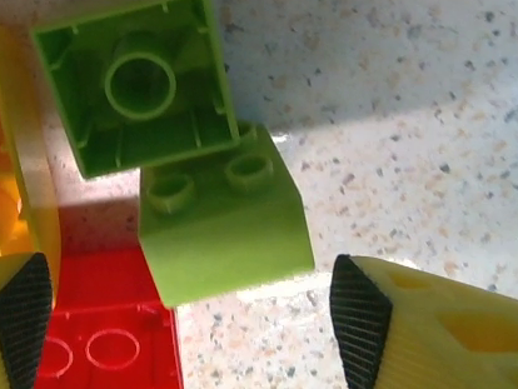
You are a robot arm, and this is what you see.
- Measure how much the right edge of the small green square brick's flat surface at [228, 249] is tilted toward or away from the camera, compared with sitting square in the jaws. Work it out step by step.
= Normal (right, down, forward): [0.20, 0.54, -0.82]
Line between the fingertips: [0.99, -0.01, 0.13]
Result: away by 5 degrees
